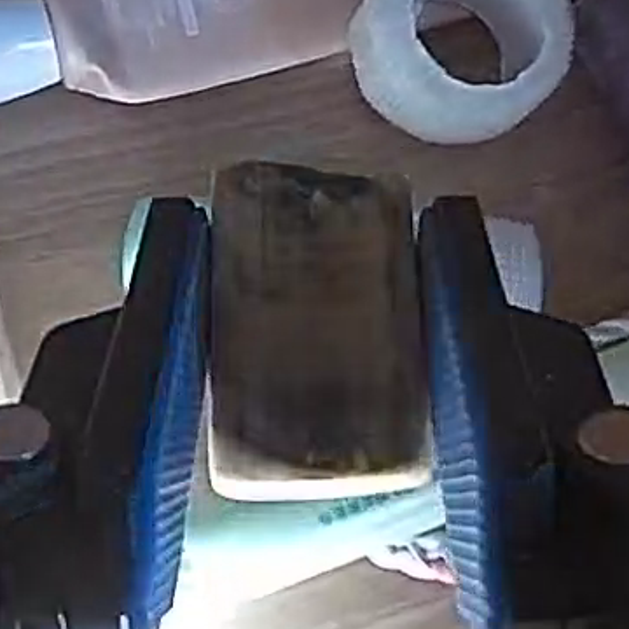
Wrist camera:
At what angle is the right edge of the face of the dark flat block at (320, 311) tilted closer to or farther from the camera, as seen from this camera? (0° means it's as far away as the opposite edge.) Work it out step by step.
Normal (right, down, forward): (-0.04, -0.42, -0.91)
Result: 2 degrees closer
